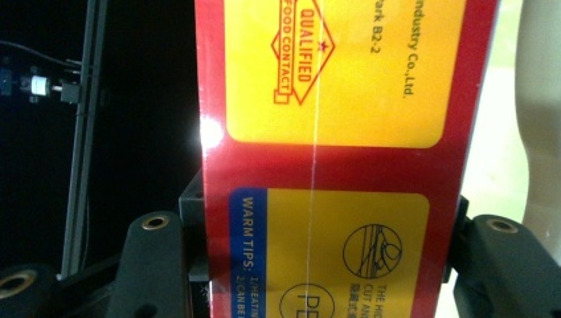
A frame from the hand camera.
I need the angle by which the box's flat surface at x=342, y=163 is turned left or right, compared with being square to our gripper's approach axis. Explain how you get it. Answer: Normal (right, down, forward): (-0.05, 0.26, -0.96)
Fingers: (-0.01, -0.29, 0.96)
Result: Left by 3 degrees.
